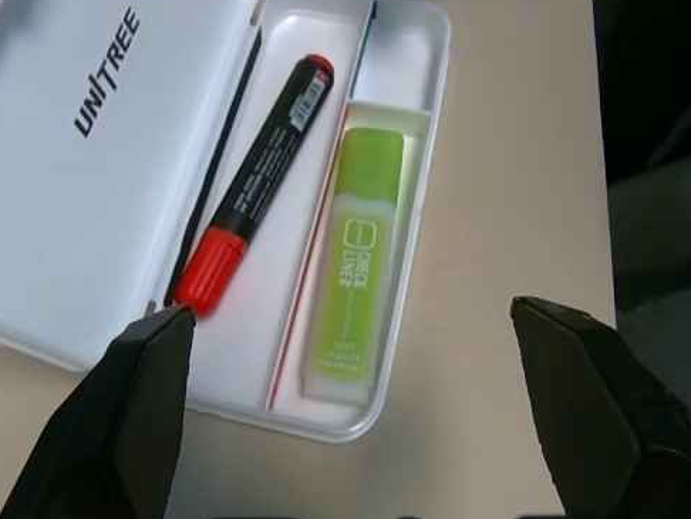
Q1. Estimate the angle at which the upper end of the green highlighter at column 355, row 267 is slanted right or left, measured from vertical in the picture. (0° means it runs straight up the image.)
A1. 7° right.

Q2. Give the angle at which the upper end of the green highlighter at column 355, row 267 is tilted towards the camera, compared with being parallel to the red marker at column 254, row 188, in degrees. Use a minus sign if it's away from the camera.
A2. 0

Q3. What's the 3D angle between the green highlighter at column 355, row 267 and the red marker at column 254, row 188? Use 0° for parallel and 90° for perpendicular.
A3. 15°.

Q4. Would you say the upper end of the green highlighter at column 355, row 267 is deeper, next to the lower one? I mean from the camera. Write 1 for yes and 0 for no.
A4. 1

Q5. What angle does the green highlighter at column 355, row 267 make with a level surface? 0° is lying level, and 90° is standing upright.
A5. 1°.

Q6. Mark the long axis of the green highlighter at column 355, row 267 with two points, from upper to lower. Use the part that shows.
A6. column 370, row 128 and column 339, row 401

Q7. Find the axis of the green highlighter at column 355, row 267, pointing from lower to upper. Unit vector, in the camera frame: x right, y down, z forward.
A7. x=0.11, y=-0.90, z=0.43

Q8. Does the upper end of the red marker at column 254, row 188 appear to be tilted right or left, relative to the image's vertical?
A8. Right.

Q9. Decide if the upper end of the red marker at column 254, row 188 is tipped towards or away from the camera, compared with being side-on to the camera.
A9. Away.

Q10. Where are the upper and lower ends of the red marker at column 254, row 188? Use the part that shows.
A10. column 323, row 57 and column 190, row 311

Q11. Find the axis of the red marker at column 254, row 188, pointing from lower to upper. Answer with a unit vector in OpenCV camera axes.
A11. x=0.36, y=-0.83, z=0.42

